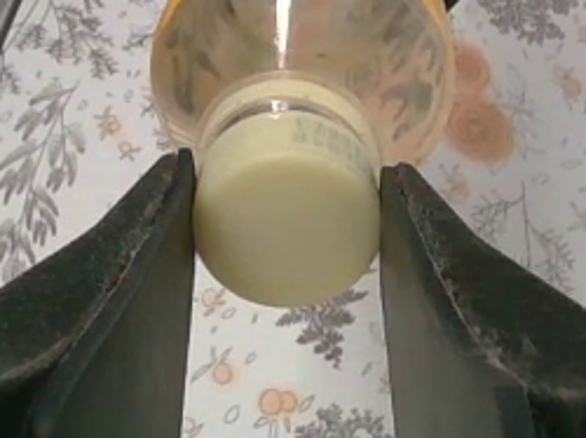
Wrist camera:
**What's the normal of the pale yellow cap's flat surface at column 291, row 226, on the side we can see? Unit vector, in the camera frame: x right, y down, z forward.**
(0.04, 0.56, -0.83)

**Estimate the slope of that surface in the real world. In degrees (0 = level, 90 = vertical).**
62°

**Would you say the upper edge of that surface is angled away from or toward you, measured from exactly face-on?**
Toward me

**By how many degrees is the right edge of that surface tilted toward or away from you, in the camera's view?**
3° away from me

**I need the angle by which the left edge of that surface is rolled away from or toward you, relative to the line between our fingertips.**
3° toward me

